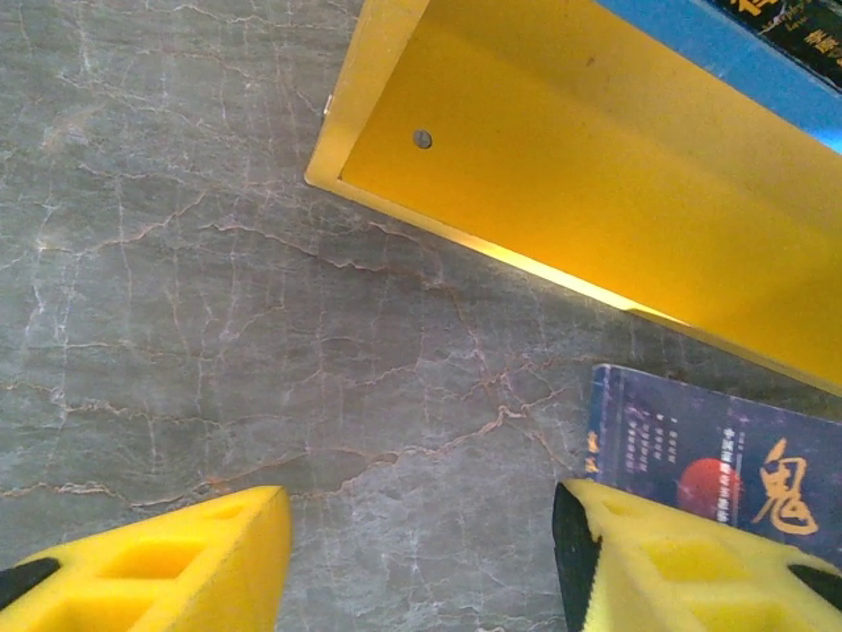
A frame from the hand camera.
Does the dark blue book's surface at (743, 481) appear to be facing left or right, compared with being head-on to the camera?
Right
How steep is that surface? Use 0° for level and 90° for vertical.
2°
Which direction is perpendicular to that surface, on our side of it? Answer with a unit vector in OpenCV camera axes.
x=0.35, y=-0.19, z=-0.92
